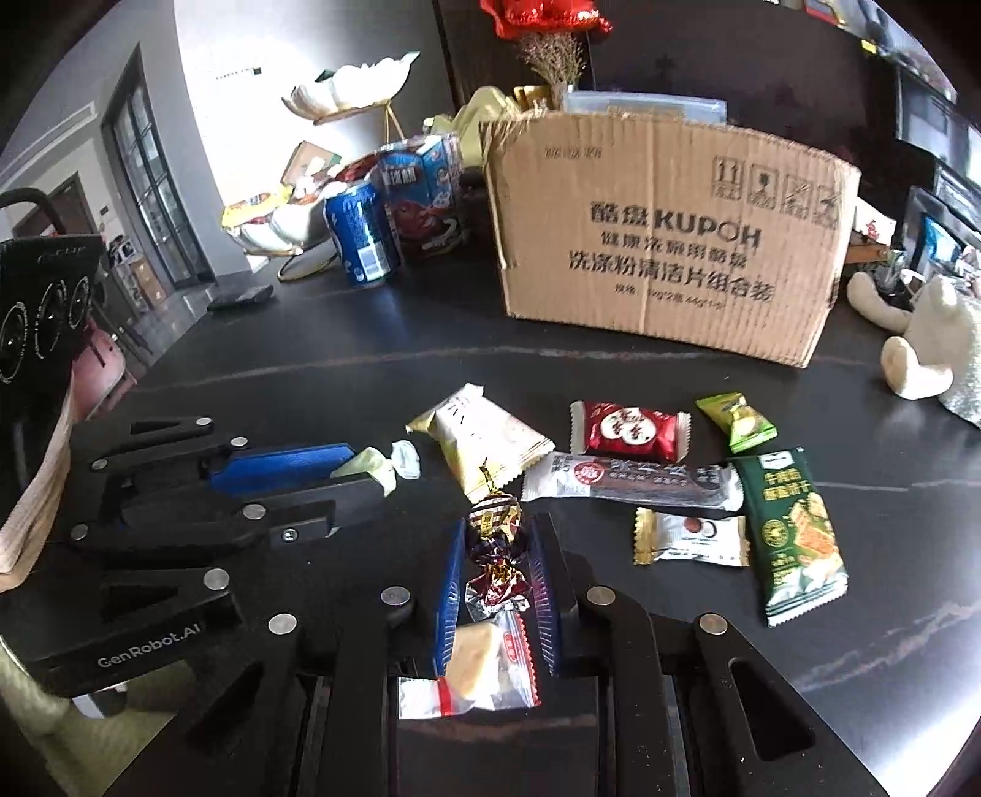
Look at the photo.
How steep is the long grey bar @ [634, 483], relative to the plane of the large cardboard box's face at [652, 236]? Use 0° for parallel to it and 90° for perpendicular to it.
7°
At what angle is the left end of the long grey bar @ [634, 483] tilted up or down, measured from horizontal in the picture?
up by 6°
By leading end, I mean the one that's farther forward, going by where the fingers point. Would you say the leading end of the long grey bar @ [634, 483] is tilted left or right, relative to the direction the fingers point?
left
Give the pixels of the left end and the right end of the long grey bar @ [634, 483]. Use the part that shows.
[524, 469] and [743, 493]
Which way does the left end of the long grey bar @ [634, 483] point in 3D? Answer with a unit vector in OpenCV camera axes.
x=-0.95, y=-0.08, z=0.30
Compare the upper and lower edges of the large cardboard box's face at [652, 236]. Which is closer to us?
upper
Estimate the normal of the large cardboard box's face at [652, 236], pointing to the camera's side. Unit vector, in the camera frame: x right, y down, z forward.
x=-0.38, y=0.69, z=-0.62
